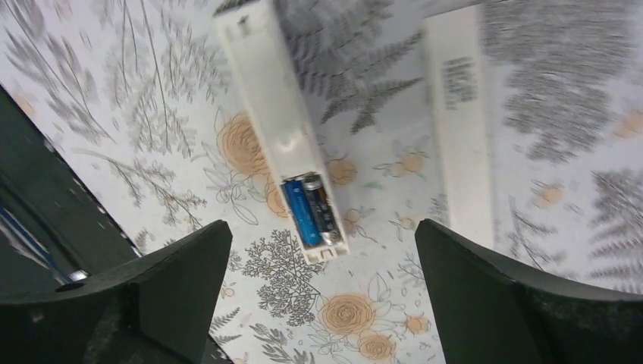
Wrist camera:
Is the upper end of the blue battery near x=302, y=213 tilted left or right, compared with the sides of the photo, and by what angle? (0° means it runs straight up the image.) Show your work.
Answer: Ends: upper x=291, y=180; lower x=313, y=246
Result: 19° left
